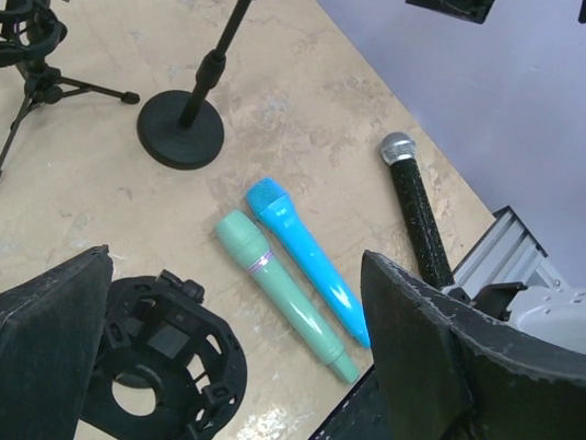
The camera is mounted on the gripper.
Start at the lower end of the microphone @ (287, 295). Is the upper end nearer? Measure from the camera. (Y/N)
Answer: Y
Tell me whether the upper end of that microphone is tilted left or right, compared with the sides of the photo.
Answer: Left.
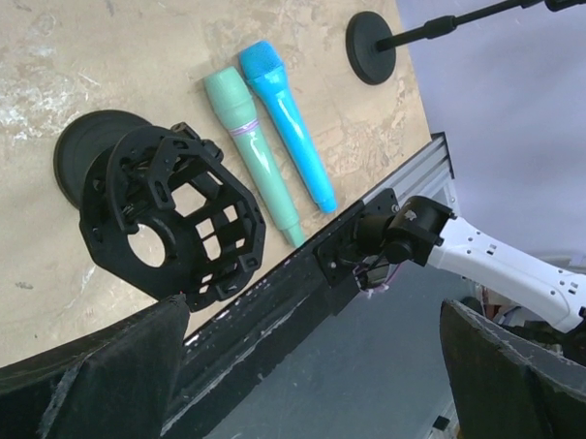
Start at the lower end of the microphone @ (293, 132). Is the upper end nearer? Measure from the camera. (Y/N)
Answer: Y
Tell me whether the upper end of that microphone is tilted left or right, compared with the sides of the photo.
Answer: Left.
